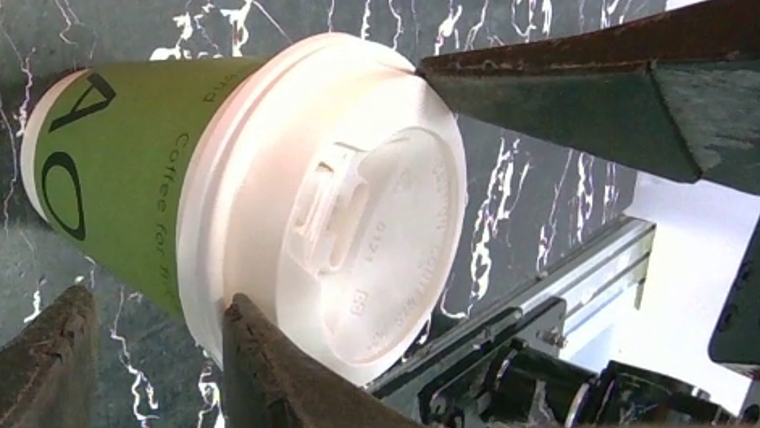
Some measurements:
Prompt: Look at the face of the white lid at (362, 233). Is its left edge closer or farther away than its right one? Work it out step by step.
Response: Normal (right, down, forward): [0.82, 0.25, -0.51]
Result: Closer

